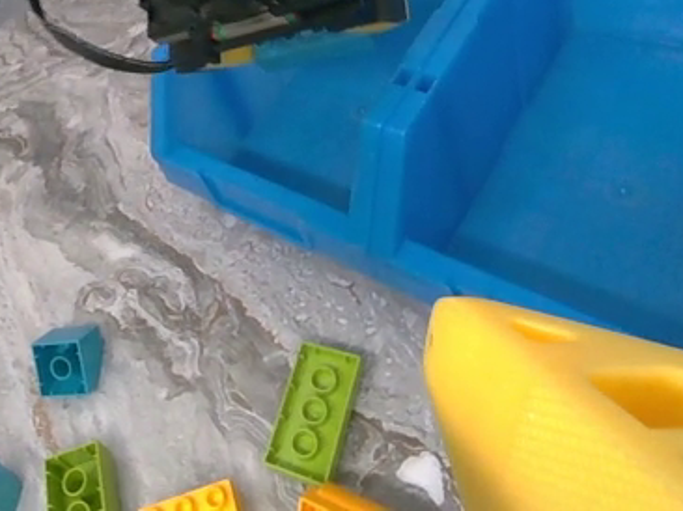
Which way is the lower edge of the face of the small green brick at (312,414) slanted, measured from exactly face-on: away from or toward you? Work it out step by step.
Normal (right, down, forward): [-0.19, -0.48, -0.85]
Result: toward me
